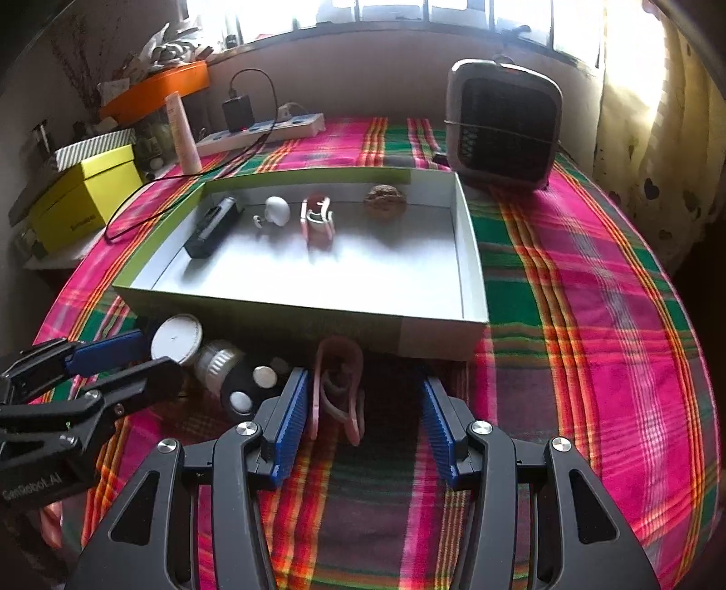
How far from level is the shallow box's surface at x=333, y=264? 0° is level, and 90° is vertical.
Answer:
1 deg
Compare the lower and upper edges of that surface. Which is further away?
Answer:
the upper edge
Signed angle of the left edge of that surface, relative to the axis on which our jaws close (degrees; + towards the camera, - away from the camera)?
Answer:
-4
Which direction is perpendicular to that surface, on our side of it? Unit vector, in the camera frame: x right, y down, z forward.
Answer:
x=-0.06, y=-0.63, z=-0.77
